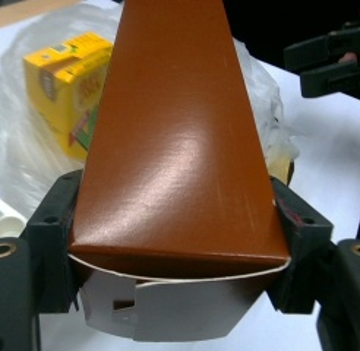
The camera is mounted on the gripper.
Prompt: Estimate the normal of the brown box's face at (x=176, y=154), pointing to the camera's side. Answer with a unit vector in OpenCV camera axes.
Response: x=0.13, y=-0.62, z=-0.77

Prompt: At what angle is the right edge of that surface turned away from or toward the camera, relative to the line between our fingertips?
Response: 1° away from the camera

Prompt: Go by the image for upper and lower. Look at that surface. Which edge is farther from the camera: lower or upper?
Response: the upper edge

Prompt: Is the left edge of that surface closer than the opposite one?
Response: yes

